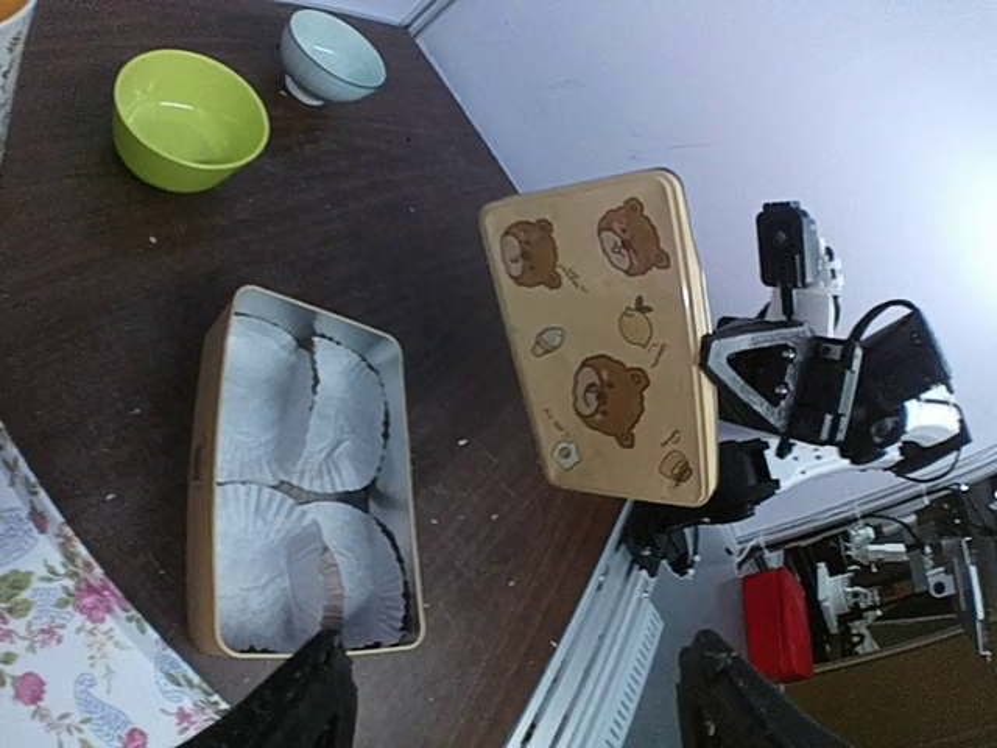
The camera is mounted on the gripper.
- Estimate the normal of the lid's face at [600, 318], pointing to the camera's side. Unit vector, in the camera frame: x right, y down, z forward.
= x=-0.51, y=0.42, z=-0.75
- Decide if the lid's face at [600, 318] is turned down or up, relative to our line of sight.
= Down.
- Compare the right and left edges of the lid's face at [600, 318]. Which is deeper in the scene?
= Left.
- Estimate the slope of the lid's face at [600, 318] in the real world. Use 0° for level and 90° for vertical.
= 84 deg.
